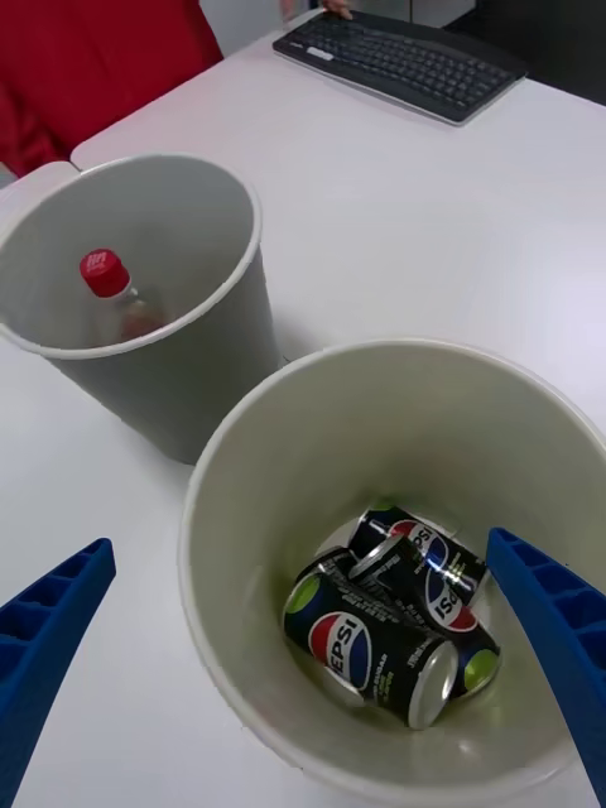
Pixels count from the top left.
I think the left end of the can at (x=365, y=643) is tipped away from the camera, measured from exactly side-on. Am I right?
yes
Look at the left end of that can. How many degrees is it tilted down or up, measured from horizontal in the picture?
up by 36 deg
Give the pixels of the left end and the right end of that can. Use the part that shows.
(x=292, y=591) and (x=446, y=701)
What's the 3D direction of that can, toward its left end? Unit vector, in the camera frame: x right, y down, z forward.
[-0.72, -0.27, 0.64]
